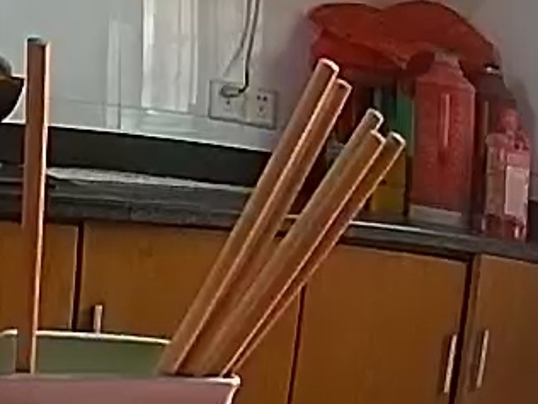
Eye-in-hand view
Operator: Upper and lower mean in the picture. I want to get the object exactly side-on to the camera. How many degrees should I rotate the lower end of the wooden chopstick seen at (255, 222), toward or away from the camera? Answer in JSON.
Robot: {"turn": "toward", "degrees": 7}
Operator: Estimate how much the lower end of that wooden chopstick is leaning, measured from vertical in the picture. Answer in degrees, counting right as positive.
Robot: -30
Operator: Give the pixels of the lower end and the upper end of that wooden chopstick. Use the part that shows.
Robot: (165, 375) and (339, 68)
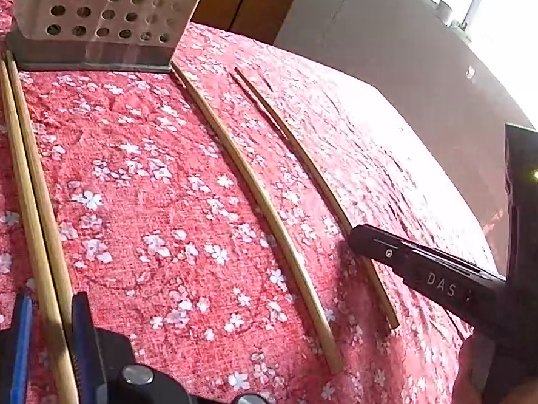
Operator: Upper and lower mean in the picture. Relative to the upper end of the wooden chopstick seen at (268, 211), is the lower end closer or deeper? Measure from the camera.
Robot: Closer.
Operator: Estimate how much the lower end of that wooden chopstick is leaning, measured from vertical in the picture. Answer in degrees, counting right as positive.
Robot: 28
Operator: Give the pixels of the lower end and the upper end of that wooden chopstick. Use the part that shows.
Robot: (338, 372) and (171, 62)
